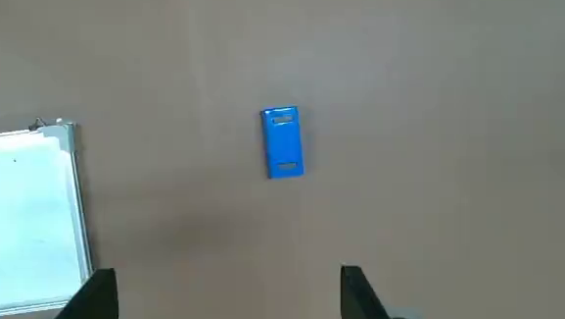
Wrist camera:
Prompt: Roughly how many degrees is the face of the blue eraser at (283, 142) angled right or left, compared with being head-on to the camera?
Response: Right by 6°.

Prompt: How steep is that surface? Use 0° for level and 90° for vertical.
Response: 0°.

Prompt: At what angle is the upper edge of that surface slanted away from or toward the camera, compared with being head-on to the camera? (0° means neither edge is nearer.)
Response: Toward by 4°.

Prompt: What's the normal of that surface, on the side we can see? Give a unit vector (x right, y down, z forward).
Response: (0.10, 0.11, -0.99)

